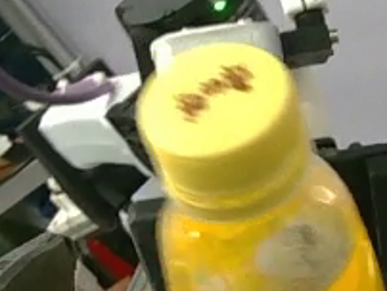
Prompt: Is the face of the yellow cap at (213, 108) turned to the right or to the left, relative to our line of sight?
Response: Left

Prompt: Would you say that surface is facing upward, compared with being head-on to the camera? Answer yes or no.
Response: Yes

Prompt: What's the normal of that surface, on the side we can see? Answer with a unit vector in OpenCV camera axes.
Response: x=-0.26, y=-0.61, z=-0.75

